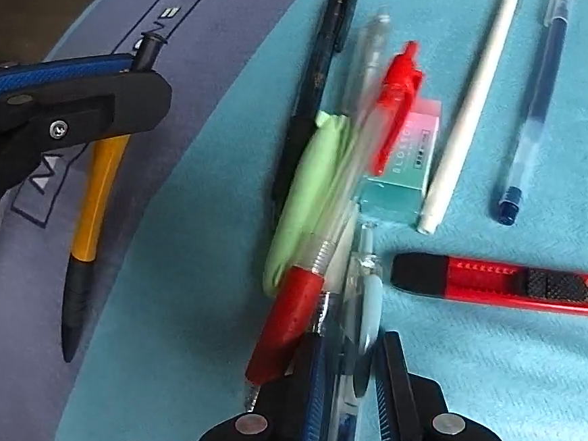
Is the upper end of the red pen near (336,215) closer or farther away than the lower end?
farther away
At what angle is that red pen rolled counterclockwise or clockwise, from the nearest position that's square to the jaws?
27° CW
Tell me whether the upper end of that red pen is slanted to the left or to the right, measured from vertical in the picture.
right
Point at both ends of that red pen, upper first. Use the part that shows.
(420,44) and (255,386)
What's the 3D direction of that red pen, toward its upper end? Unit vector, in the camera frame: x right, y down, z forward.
x=0.44, y=-0.85, z=0.28
